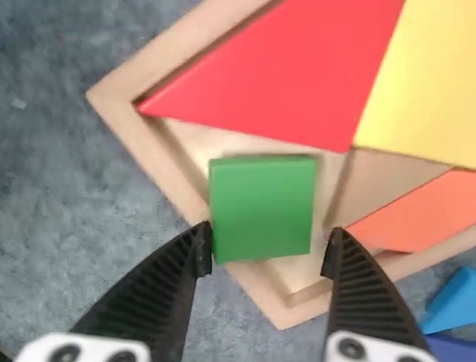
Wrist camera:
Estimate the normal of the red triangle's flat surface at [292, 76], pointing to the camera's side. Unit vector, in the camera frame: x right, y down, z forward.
x=-0.03, y=0.43, z=-0.90
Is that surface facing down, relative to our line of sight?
Yes
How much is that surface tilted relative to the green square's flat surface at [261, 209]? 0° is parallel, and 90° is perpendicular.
6°
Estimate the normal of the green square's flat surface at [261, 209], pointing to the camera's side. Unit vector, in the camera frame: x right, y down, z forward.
x=0.06, y=0.39, z=-0.92
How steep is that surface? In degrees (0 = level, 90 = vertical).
5°
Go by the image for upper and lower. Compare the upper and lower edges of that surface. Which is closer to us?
Upper
